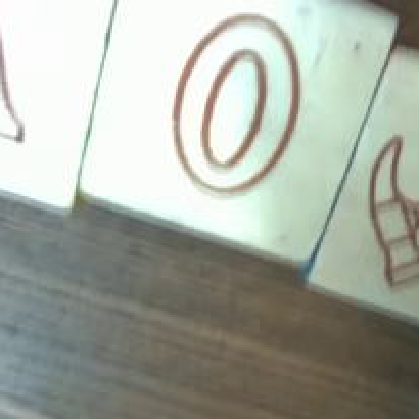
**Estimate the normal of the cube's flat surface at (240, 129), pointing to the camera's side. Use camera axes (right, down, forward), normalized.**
x=-0.07, y=0.20, z=-0.98

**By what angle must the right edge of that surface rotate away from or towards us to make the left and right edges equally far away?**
turn it 2° away from us

